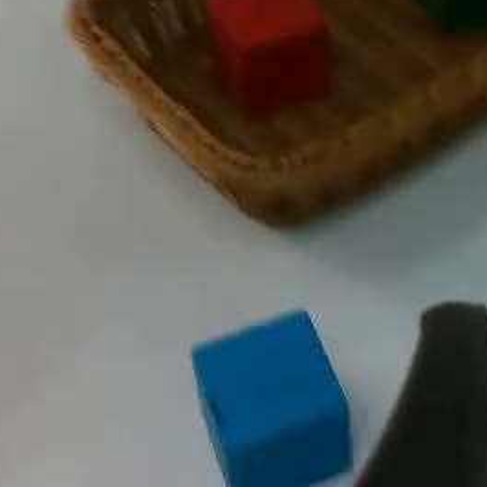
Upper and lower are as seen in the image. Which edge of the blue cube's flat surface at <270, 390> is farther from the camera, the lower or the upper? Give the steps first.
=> Normal (right, down, forward): (-0.10, -0.65, -0.76)
Result: Upper.
